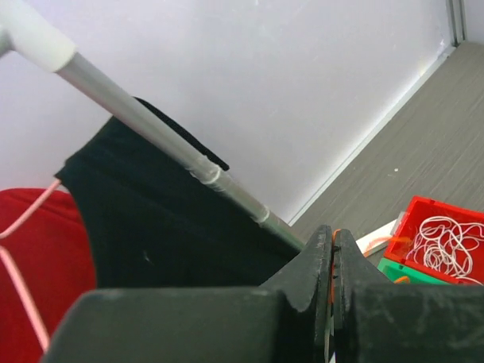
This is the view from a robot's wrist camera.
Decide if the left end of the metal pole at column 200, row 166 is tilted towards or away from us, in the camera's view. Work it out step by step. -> Ends: left column 66, row 62; right column 303, row 246
Axis, right to left (right, down, forward): x=-0.54, y=-0.48, z=-0.69
Result: Towards
